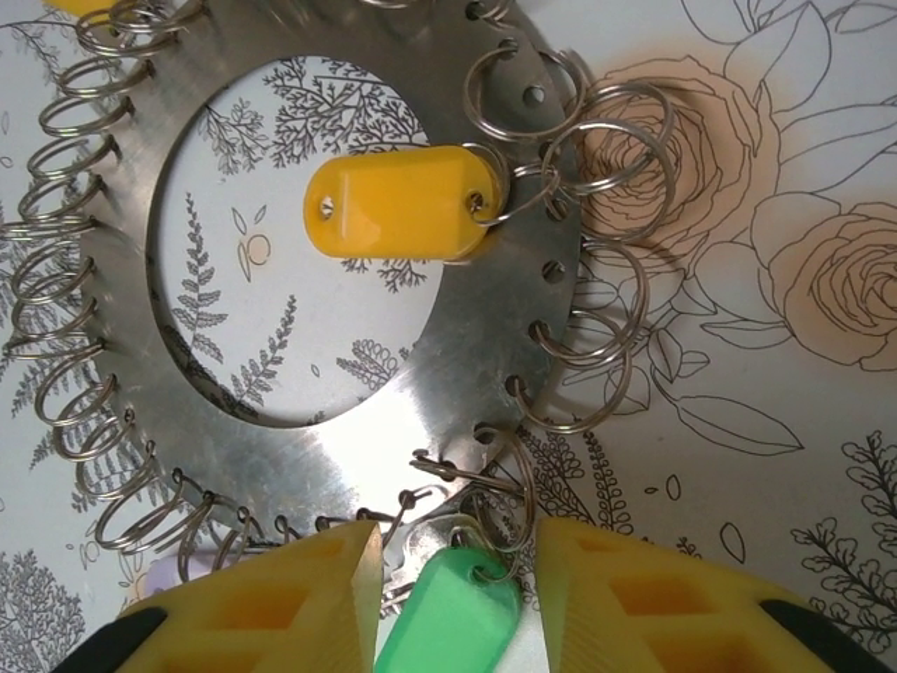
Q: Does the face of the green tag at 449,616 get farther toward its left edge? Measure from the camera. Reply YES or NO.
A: YES
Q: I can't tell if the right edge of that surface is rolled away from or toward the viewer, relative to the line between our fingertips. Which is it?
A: toward the viewer
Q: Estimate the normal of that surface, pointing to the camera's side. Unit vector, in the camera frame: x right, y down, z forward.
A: [-0.34, 0.05, -0.94]
